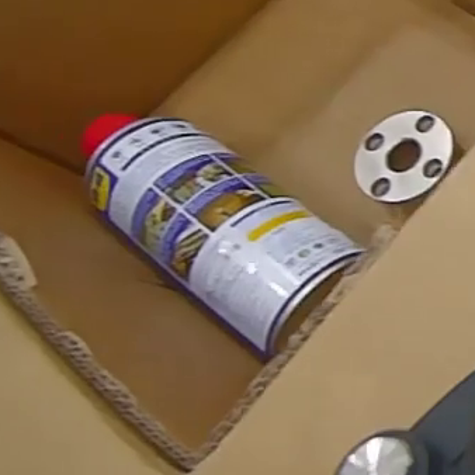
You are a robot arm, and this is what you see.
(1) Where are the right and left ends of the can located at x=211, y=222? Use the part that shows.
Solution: x=315, y=315 and x=99, y=117
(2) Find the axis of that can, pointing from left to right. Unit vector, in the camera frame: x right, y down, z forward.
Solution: (0.53, 0.56, -0.64)
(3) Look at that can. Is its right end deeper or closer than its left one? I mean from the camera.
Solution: Closer
